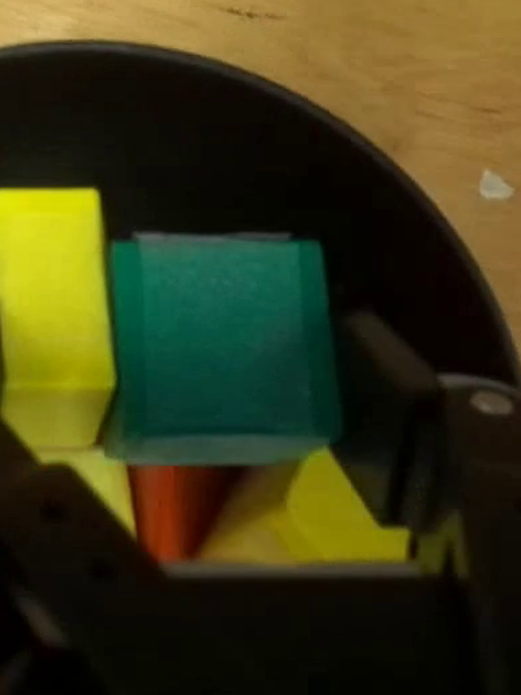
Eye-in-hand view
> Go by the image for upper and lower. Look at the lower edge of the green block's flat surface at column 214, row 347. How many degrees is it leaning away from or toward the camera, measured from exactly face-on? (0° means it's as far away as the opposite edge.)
toward the camera by 18 deg
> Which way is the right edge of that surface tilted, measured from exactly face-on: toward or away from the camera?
away from the camera
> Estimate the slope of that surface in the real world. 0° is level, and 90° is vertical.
26 deg
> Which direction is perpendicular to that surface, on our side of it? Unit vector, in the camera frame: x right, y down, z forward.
(0.21, -0.31, -0.93)
